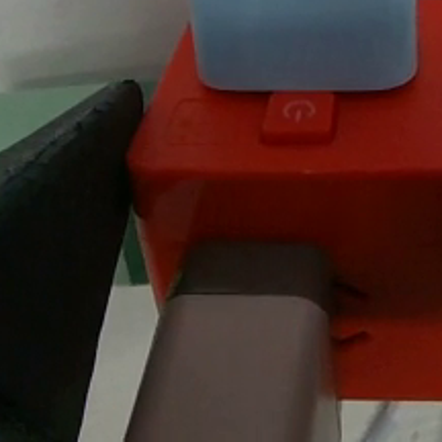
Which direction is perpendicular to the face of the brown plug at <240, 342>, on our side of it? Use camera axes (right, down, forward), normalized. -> (-0.10, -0.67, -0.73)
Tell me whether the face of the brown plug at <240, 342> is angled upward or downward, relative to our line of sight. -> up
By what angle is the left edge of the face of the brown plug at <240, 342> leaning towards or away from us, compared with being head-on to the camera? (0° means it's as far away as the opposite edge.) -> 6 degrees away
